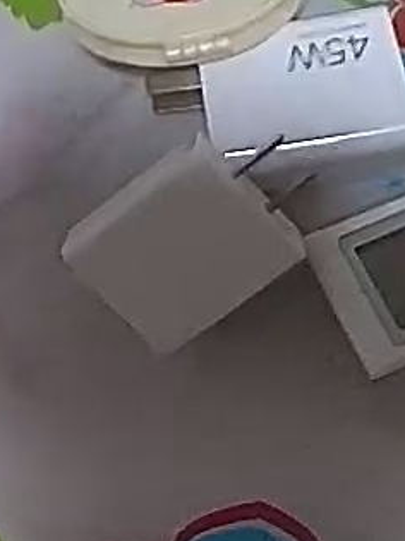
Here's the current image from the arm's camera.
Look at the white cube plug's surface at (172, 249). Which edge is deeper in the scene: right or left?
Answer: the left edge
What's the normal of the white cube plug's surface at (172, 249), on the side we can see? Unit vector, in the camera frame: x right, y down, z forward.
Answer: [-0.23, 0.19, -0.95]
